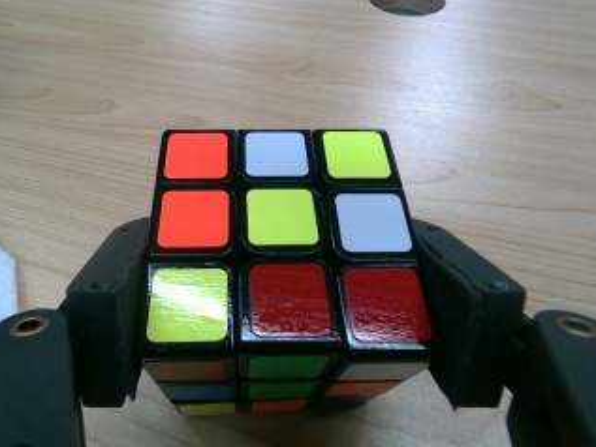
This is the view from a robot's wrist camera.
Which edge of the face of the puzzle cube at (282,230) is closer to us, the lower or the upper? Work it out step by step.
Normal (right, down, forward): (0.16, -0.47, -0.87)
Result: the lower edge

